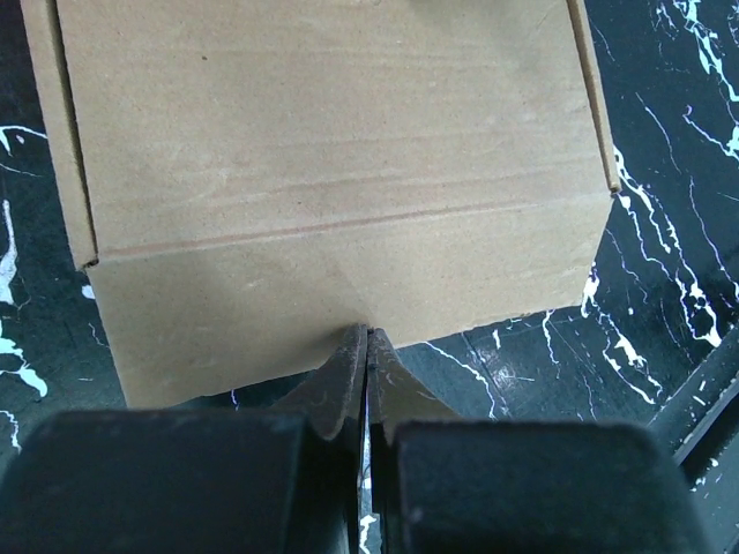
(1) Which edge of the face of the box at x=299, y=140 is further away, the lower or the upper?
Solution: The upper edge.
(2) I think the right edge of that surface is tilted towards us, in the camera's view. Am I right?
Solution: No.
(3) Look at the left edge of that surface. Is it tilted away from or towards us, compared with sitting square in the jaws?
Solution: Towards us.
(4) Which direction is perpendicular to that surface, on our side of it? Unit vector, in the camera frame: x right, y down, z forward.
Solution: [0.37, -0.08, -0.93]
